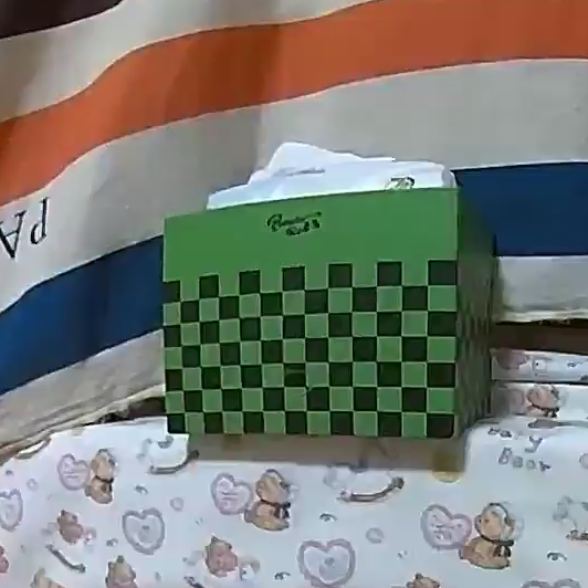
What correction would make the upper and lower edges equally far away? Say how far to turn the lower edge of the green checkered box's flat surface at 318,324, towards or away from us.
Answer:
0°
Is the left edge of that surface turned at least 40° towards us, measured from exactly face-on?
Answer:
no
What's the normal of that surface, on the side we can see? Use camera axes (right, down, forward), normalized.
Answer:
(-0.41, -0.04, -0.91)
